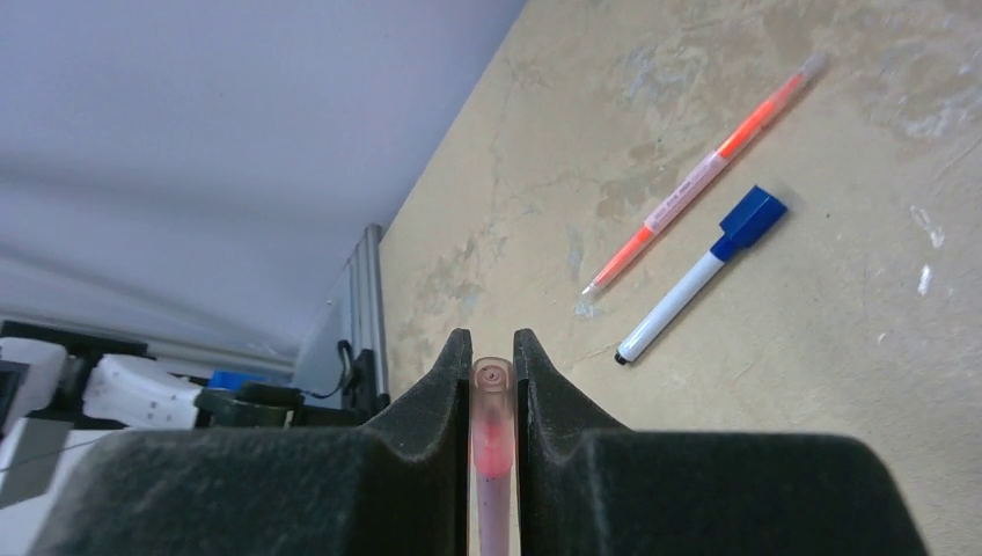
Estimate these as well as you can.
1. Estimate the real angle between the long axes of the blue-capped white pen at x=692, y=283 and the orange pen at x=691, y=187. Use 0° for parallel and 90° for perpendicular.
5°
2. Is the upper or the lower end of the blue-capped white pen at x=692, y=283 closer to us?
the upper end
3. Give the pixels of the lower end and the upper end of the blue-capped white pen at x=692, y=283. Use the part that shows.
x=617, y=361 and x=773, y=196
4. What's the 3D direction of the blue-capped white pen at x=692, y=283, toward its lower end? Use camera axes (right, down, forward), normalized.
[-0.50, 0.73, 0.47]
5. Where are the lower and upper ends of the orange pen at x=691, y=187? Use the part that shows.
x=584, y=296 and x=823, y=53
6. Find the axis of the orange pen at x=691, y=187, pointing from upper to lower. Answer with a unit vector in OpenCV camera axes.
[-0.54, 0.66, 0.52]
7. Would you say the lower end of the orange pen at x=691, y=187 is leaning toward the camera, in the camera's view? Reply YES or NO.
NO
